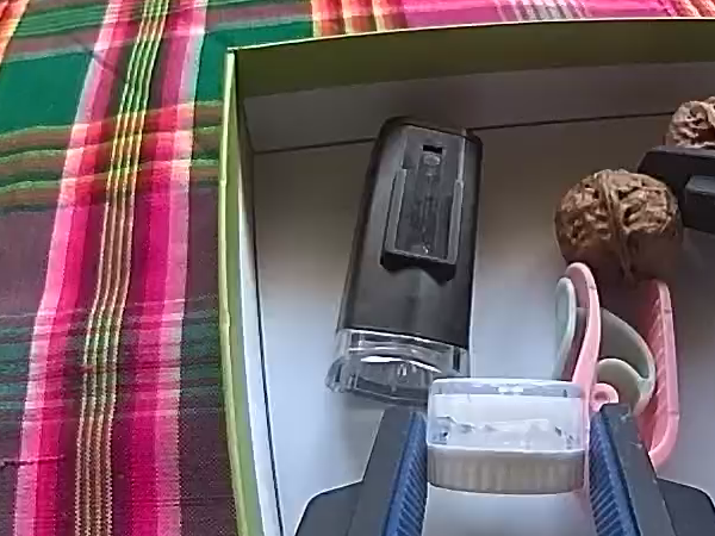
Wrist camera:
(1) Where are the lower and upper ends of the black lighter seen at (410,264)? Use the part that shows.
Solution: (392,404) and (430,123)
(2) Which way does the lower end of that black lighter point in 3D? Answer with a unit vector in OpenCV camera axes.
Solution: [-0.15, 0.81, -0.56]
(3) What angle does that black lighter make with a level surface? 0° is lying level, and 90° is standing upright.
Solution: 1 degree.
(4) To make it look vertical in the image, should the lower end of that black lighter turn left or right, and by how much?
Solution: Turn it 8 degrees right.
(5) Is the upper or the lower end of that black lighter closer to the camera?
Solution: Lower.
